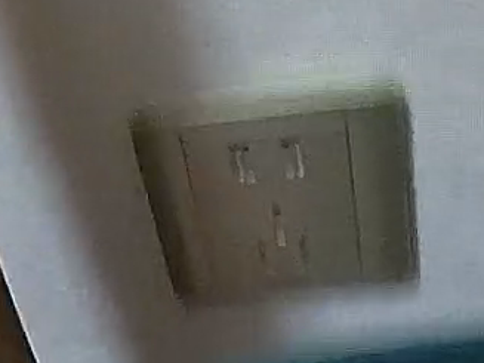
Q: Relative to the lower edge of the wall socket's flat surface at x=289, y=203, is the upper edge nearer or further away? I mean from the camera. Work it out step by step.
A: Normal (right, down, forward): x=-0.09, y=0.59, z=-0.80
Result: Nearer.
